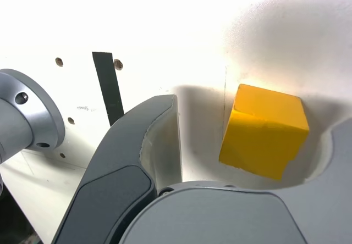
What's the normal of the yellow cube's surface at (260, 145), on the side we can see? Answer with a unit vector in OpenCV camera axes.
(-0.33, 0.51, -0.79)

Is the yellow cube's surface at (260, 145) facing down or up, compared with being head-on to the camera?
down

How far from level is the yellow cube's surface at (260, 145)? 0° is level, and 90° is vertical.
1 deg

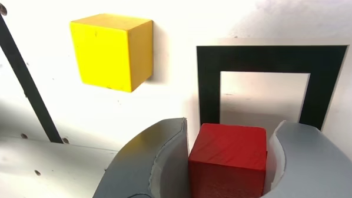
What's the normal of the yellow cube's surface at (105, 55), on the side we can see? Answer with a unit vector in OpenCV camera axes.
(-0.29, 0.42, -0.86)

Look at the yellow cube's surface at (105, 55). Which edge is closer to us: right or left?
right

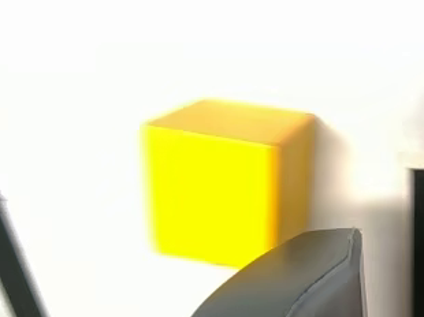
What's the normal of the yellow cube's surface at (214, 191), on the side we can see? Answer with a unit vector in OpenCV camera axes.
(-0.41, 0.29, -0.87)

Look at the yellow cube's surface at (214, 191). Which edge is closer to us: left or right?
right

